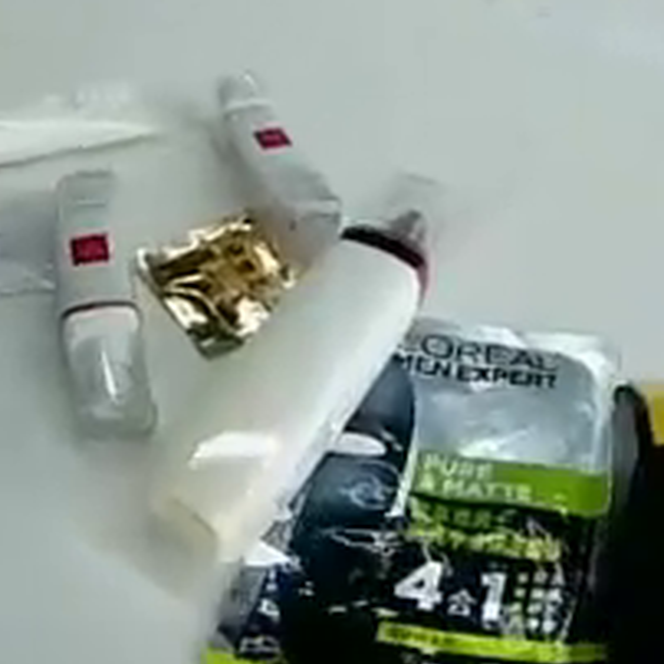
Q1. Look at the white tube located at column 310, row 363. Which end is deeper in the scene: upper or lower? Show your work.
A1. Ends: upper column 430, row 186; lower column 180, row 530
Axis, lower to upper (right, down, forward): x=0.48, y=-0.70, z=0.53
Result: upper

